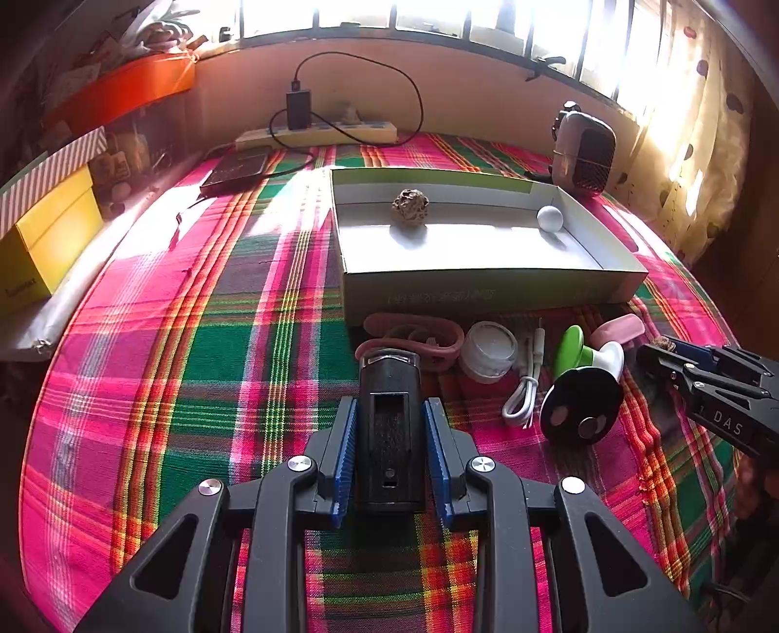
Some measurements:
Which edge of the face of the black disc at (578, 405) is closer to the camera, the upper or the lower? upper
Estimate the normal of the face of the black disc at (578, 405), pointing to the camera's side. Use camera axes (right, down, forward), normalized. (-0.10, 0.12, -0.99)
